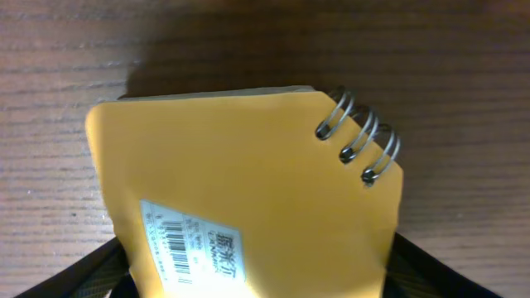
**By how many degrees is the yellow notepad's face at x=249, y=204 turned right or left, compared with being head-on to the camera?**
3 degrees left

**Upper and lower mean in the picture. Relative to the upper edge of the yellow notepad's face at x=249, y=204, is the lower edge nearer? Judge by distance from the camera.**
nope

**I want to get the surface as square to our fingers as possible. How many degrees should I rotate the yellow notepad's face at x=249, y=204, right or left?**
0 degrees

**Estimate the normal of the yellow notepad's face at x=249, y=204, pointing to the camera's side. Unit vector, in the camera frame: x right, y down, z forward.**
[0.00, 0.20, -0.98]

